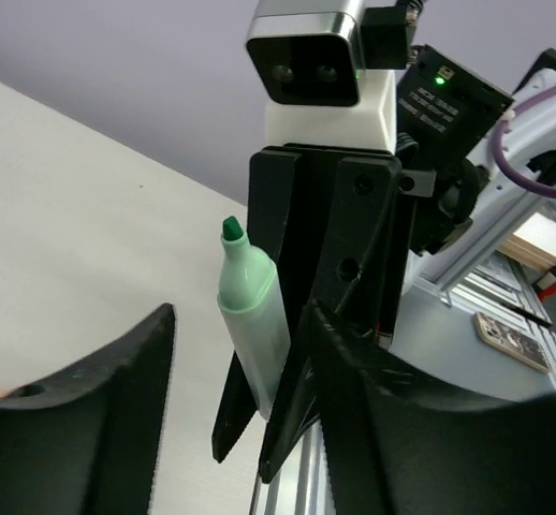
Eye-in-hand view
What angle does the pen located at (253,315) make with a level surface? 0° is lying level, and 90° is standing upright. 57 degrees
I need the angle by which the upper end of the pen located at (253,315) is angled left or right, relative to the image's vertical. 11 degrees left
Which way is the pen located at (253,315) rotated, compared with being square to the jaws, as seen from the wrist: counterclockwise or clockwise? counterclockwise
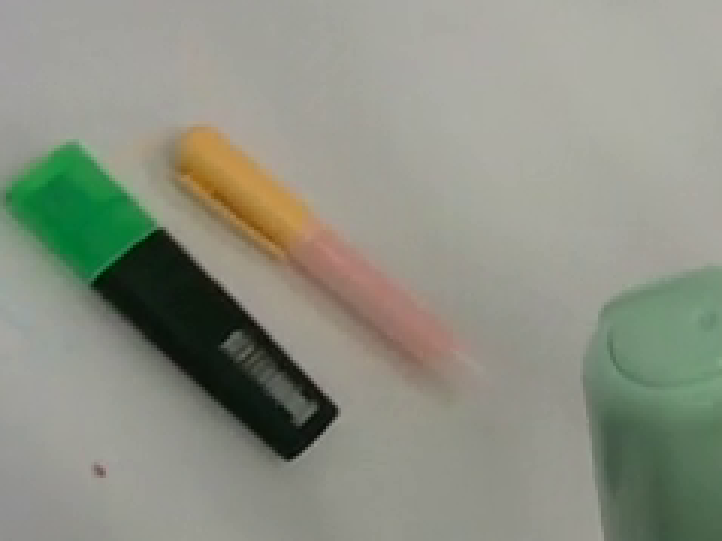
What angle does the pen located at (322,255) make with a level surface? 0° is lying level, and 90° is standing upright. 5 degrees
